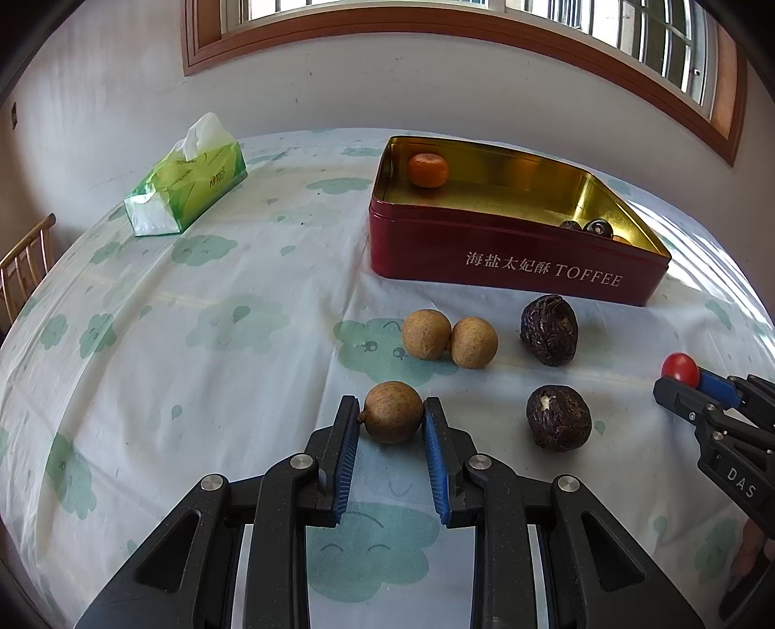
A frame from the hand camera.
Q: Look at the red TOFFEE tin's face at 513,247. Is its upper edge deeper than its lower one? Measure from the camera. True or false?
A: False
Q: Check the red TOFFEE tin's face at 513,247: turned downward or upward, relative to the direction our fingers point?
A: Downward
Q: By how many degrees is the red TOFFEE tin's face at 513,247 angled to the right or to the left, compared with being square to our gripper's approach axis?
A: To the left by 5°
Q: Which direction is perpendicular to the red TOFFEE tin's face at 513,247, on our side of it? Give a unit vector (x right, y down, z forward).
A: (-0.08, 0.71, -0.70)
